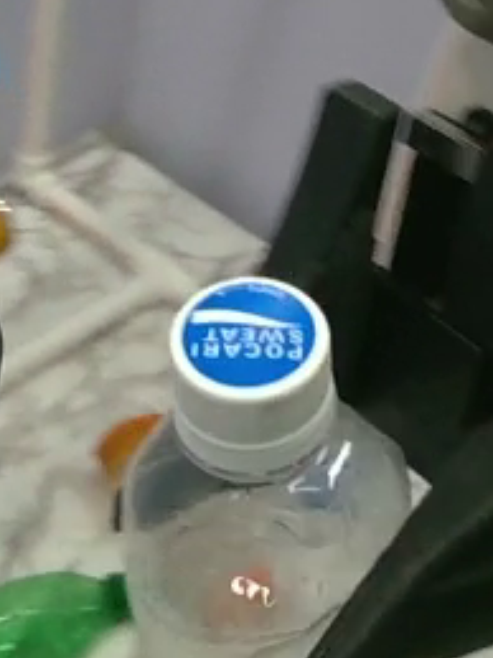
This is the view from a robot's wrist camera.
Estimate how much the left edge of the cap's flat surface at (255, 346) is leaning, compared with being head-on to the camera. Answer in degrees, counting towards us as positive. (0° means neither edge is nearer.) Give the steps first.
Normal (right, down, forward): (-0.05, -0.57, -0.82)
Result: -3
